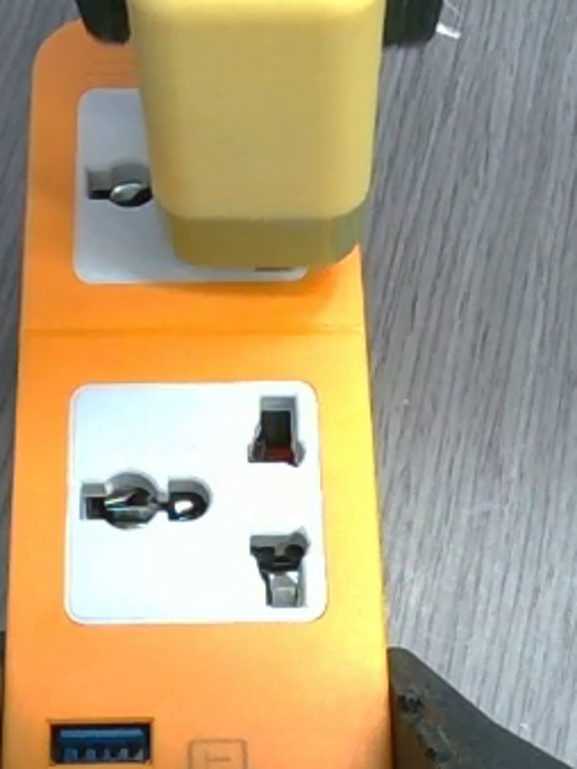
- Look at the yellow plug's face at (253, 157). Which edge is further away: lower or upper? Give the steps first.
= Normal (right, down, forward): [-0.02, 0.84, -0.54]
Result: lower
